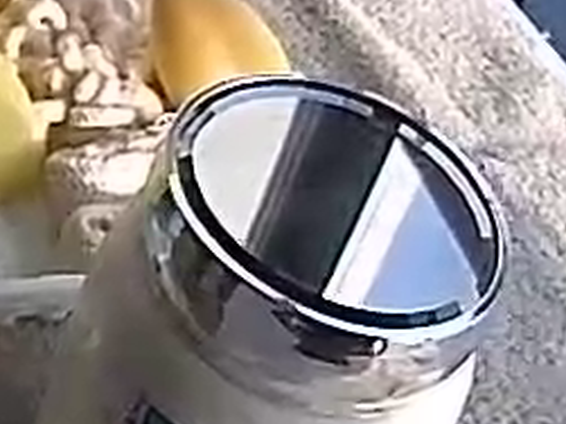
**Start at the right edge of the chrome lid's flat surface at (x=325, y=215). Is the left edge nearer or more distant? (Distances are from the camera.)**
nearer

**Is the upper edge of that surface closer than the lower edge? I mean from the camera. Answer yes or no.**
no

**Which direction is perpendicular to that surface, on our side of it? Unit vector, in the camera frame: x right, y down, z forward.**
x=0.31, y=-0.72, z=-0.62

